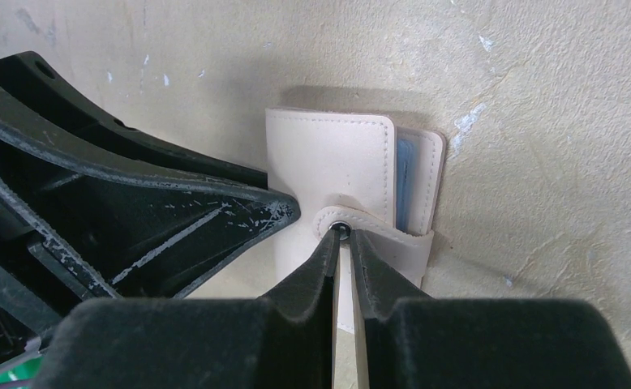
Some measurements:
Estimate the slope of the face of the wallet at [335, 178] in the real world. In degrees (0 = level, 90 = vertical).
3°.
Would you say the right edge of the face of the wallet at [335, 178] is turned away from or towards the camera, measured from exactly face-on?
Towards the camera.
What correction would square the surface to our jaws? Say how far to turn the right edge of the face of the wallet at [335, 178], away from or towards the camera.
Turn it 30° away from the camera.
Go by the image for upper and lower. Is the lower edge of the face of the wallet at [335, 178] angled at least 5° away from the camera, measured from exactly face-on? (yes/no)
Yes.
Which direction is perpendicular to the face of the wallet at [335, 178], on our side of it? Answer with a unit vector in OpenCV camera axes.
(-0.57, 0.33, -0.75)
